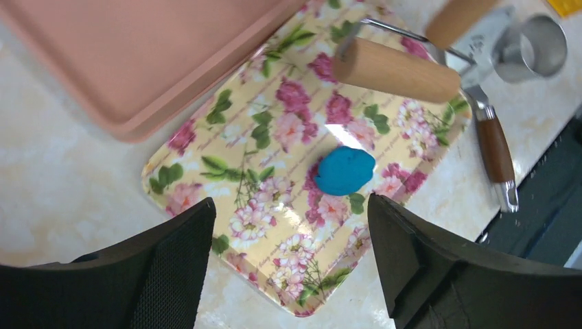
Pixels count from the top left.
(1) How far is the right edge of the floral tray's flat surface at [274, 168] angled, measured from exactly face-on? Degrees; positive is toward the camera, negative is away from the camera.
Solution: -9
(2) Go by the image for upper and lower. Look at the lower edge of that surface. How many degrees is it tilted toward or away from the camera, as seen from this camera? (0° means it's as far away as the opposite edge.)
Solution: 2 degrees away
